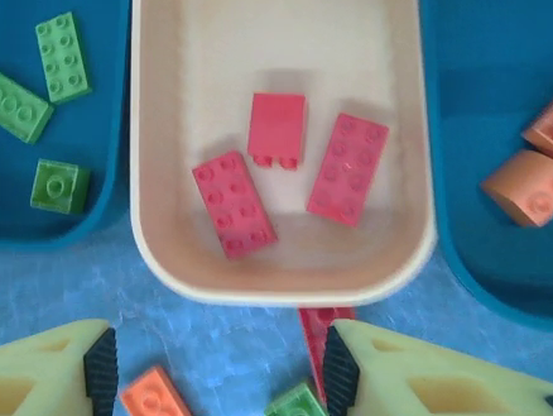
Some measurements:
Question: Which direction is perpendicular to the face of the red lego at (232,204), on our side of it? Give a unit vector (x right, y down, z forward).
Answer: [-0.16, -0.03, -0.99]

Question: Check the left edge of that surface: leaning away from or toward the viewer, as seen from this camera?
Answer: Away

